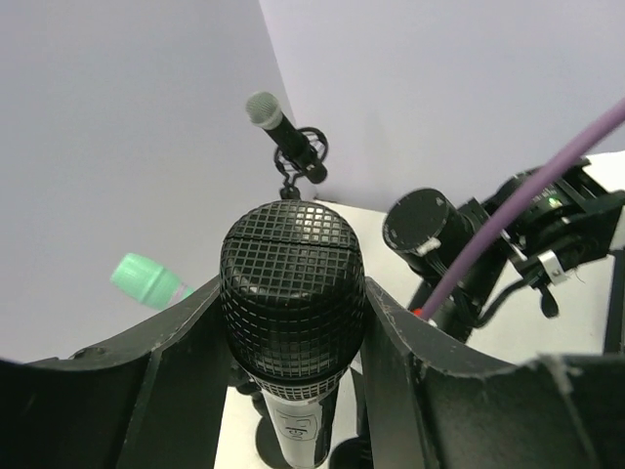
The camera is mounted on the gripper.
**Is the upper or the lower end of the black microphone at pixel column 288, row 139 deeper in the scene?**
Lower.

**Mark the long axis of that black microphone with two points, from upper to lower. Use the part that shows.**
column 250, row 96 and column 324, row 179

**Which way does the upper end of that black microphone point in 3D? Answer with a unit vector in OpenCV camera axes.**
[-0.43, -0.34, -0.83]

